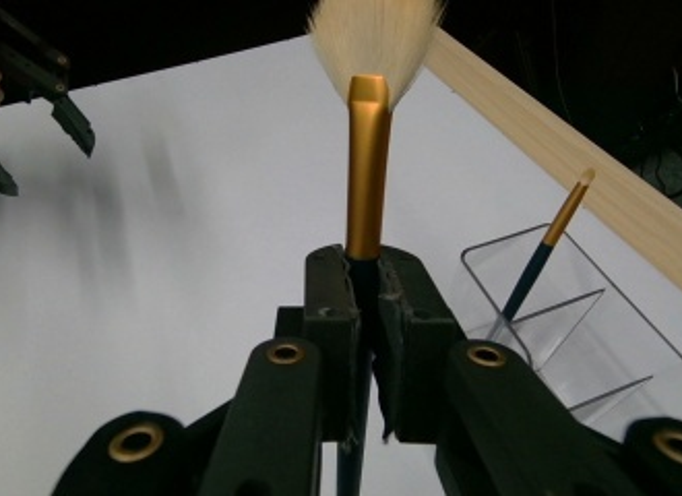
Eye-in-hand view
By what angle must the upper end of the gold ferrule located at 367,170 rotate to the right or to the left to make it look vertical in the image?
turn it to the left by 2 degrees
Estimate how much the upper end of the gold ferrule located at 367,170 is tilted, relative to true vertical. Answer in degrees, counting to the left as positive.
1
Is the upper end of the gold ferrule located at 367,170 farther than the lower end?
no
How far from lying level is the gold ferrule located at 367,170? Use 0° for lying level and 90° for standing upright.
62 degrees
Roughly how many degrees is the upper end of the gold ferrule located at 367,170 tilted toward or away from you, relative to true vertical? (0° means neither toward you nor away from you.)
away from me by 28 degrees
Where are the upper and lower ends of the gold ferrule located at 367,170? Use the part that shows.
371,75 and 363,259
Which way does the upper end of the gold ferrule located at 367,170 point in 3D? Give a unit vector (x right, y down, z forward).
[0.02, -0.92, -0.40]
